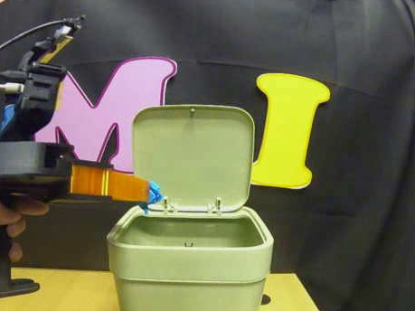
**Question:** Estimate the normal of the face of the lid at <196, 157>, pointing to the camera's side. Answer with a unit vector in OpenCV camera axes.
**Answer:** x=0.02, y=0.17, z=-0.99

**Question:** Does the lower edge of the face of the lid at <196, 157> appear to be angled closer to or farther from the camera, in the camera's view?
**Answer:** farther

